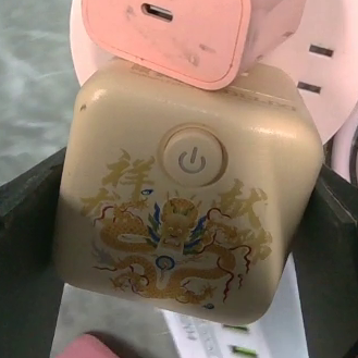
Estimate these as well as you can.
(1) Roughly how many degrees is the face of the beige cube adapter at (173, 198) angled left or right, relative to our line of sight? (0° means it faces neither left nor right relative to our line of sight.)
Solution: 9° left
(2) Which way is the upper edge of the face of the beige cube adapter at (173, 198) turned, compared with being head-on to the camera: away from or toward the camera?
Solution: toward
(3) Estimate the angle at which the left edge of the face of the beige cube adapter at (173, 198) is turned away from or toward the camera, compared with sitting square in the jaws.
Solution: 4° away
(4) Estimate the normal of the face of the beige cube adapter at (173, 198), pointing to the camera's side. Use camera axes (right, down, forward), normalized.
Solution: [-0.13, 0.39, -0.91]
